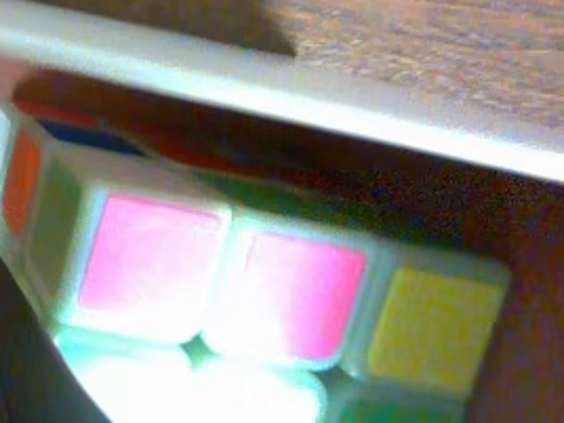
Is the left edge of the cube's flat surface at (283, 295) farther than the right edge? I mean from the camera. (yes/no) No.
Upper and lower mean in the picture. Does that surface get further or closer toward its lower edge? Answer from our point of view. Further.
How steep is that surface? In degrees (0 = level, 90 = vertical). 4°.
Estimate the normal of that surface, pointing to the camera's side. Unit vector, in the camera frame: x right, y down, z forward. [0.52, 0.30, -0.80]
